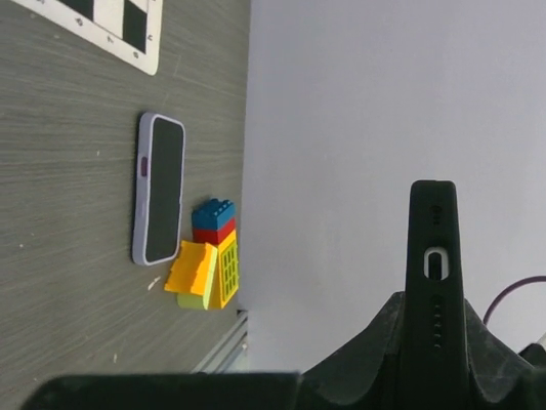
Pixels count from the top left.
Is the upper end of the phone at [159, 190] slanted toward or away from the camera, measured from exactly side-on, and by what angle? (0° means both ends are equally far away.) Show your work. Ends: upper [164, 114]; lower [155, 265]
Axis, lower to upper (right, down, forward): x=0.09, y=-1.00, z=-0.01
Result: 0 degrees
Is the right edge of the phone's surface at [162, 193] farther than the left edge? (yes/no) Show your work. Normal (right, down, forward): x=0.97, y=0.09, z=-0.23
Result: Yes
